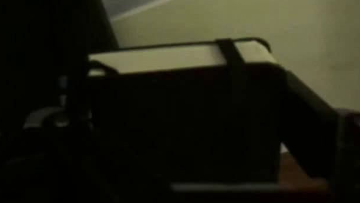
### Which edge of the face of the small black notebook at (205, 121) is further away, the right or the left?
Right.

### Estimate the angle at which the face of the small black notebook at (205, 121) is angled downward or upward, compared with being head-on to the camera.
31 degrees down.

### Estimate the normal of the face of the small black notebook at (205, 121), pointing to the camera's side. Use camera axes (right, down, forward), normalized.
x=0.14, y=0.47, z=-0.87

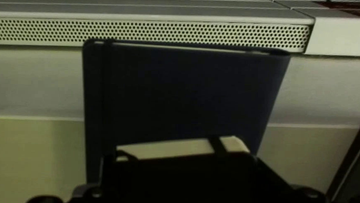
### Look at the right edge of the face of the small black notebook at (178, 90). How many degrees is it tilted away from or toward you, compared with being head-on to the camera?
5 degrees away.

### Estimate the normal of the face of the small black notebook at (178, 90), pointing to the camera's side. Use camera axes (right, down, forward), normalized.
x=0.09, y=0.40, z=-0.91

